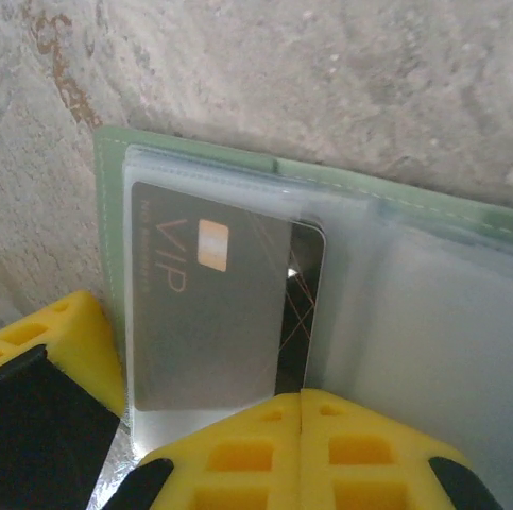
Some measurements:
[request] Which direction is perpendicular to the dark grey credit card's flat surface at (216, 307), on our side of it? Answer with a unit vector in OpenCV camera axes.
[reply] x=-0.56, y=0.23, z=-0.80
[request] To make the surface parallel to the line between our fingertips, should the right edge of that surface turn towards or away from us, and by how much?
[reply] turn it 29 degrees away from us
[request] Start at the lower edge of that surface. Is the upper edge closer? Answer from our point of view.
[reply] yep
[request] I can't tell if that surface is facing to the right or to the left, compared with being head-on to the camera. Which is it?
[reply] to the left
